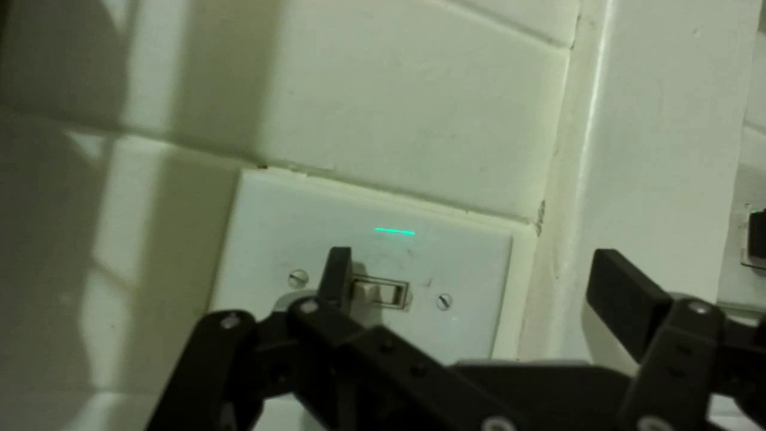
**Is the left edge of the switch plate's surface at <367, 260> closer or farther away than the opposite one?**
Closer

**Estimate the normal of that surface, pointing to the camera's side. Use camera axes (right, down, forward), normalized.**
x=0.35, y=0.01, z=-0.94

